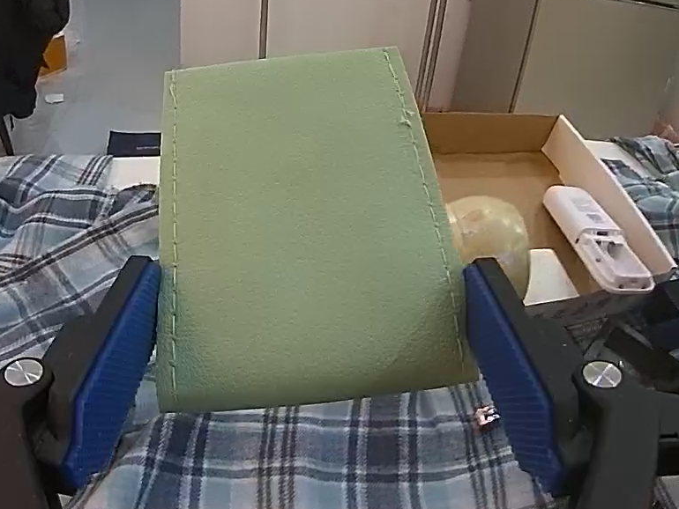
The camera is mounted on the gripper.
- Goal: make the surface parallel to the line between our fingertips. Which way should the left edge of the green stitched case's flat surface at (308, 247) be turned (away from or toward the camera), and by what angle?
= turn it 2° toward the camera
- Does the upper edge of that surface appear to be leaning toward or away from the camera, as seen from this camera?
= away
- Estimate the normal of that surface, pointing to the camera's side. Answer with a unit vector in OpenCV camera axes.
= (0.03, -0.42, -0.91)
